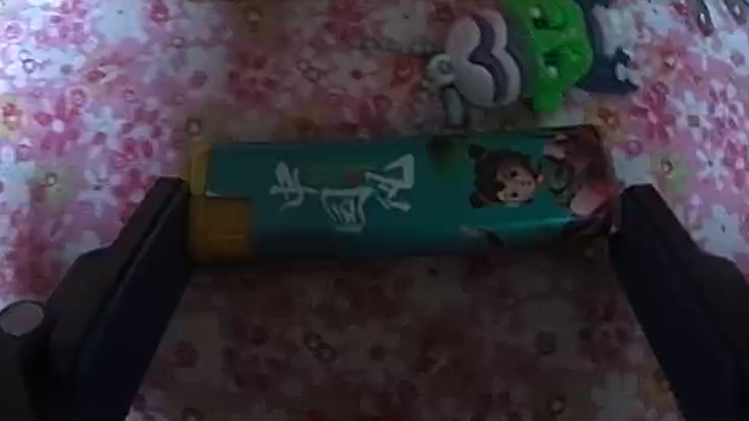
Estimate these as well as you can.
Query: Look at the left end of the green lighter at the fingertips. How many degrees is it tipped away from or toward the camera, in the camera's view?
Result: 0 deg
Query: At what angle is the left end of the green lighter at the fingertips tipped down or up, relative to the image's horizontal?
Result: down by 3 deg
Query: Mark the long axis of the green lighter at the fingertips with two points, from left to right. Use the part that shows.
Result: (189,203) and (618,179)
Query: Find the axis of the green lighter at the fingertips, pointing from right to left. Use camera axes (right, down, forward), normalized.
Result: (-1.00, 0.05, 0.05)
